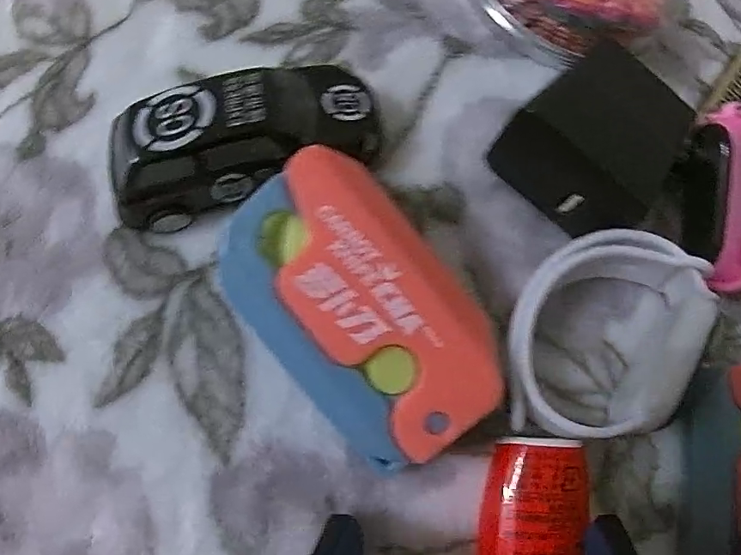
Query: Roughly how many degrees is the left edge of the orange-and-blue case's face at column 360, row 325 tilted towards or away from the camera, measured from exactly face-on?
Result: Away from the camera by 5 deg
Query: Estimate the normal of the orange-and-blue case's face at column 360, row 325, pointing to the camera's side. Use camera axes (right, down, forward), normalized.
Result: [-0.08, -0.06, -1.00]
